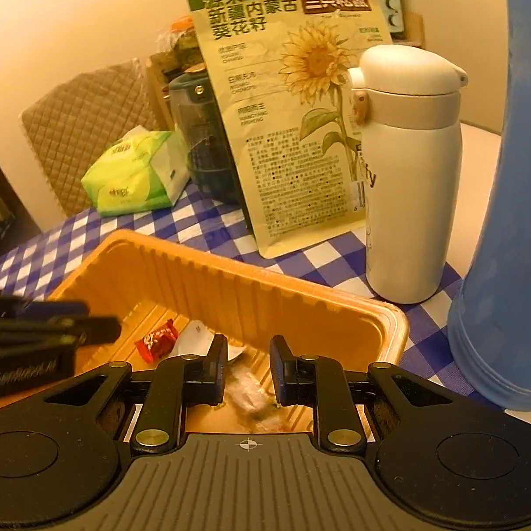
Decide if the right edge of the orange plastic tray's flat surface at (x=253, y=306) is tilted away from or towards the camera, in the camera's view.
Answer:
Towards
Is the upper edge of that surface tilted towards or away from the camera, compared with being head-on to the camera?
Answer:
Towards
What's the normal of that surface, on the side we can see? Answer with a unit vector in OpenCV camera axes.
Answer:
[-0.53, 0.48, -0.70]
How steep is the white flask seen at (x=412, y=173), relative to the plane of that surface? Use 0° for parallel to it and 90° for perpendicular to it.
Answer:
13 degrees
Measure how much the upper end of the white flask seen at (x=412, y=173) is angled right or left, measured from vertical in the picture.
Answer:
Right by 2 degrees
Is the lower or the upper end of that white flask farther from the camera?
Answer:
Lower
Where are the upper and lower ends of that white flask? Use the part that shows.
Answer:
(x=407, y=45) and (x=399, y=303)
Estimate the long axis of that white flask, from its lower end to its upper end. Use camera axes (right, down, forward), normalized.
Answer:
[-0.20, -0.72, -0.67]
